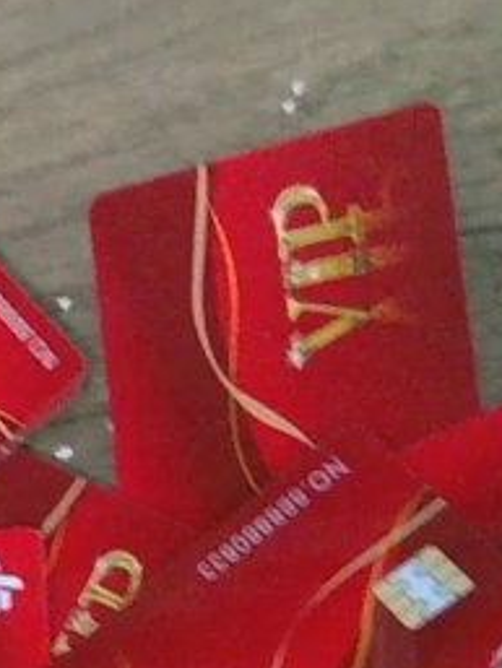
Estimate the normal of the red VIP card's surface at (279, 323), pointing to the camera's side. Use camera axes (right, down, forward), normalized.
(-0.05, -0.27, -0.96)
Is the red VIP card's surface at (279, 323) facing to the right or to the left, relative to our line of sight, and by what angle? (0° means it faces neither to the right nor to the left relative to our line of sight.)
2 deg left.
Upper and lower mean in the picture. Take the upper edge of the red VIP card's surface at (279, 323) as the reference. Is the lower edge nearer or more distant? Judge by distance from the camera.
Nearer.
